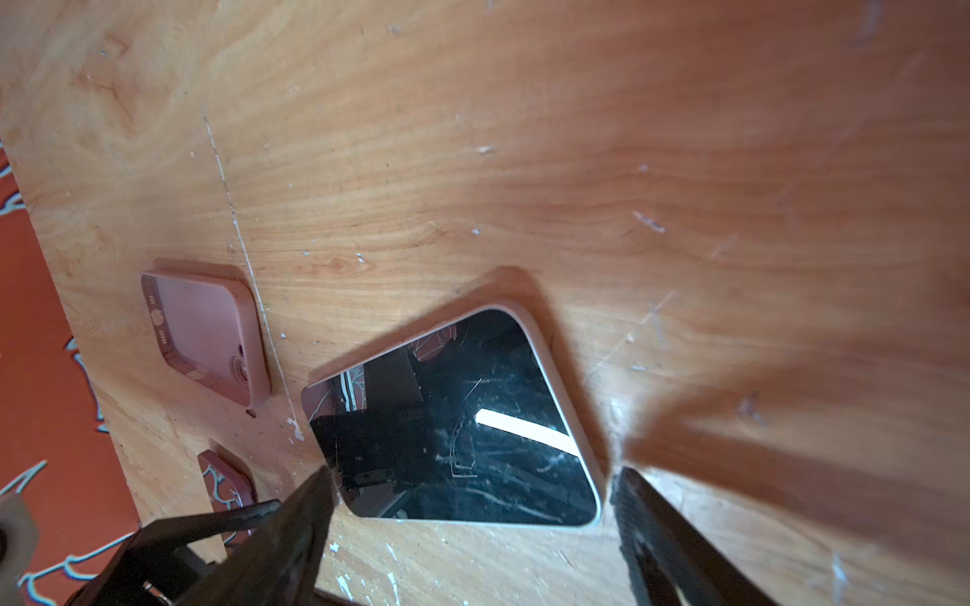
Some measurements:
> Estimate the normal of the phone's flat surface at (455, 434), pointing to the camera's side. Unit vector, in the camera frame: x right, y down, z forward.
x=-0.52, y=0.23, z=-0.82
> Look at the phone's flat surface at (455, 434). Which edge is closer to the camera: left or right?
Right.
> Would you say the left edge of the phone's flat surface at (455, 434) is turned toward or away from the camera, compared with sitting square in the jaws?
Away.
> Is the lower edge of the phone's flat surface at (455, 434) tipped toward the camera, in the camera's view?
No.
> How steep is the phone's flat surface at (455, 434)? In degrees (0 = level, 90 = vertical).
3°.
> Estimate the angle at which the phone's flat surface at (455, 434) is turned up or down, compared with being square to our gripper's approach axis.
Up by 12°.
